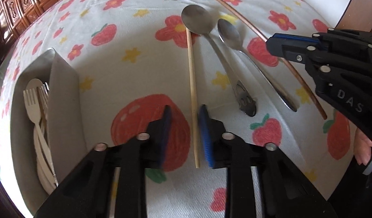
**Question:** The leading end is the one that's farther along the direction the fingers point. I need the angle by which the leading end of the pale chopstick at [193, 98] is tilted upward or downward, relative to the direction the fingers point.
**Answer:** 45° up

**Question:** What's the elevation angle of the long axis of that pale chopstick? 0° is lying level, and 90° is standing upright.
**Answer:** 1°

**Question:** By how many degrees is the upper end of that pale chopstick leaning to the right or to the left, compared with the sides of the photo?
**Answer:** 3° left

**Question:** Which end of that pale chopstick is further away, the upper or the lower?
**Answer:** Upper

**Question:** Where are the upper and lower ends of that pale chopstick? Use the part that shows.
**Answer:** [188, 28] and [197, 168]

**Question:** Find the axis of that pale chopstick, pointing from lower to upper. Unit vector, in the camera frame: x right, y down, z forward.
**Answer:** x=-0.04, y=-0.96, z=0.27

